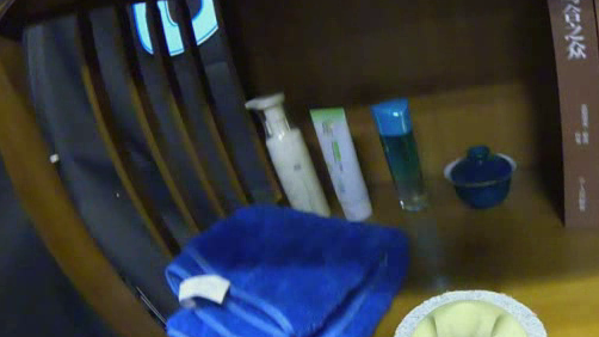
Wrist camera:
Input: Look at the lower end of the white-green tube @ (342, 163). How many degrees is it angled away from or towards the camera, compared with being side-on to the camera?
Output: Away by 17 deg
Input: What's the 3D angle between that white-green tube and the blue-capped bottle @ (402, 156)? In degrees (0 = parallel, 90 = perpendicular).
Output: 8 deg
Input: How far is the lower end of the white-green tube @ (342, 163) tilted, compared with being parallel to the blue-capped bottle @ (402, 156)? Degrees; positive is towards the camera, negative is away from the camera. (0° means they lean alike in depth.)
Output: 8
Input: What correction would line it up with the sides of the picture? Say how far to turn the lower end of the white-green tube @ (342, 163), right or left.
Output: Turn it left by 18 deg
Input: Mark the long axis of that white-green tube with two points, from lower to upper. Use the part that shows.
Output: (361, 221) and (325, 106)
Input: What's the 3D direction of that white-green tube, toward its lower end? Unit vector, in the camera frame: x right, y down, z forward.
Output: x=0.31, y=0.92, z=0.26
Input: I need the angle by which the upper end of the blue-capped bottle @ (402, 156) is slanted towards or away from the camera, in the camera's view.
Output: Towards by 26 deg
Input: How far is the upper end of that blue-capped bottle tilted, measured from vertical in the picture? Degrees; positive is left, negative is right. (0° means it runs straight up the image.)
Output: 14
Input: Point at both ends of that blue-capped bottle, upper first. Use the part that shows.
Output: (388, 101) and (416, 211)
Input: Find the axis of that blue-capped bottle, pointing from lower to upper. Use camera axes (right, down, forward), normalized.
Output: x=-0.33, y=-0.86, z=-0.39
